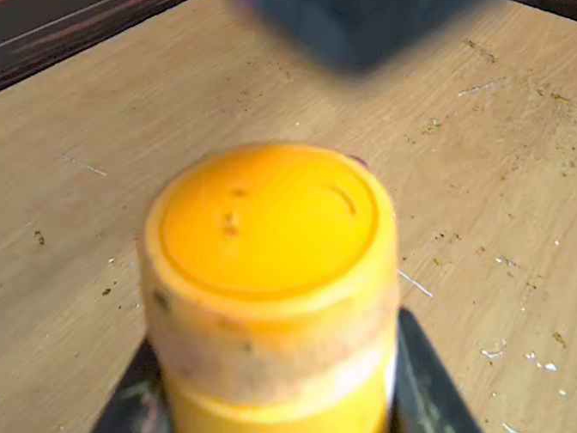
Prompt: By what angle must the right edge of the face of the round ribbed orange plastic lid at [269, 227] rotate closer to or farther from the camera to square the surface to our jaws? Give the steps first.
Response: Normal (right, down, forward): (-0.02, -0.66, -0.75)
Line between the fingertips: (1.00, -0.01, 0.02)
Result: Turn it farther from the camera by 2°

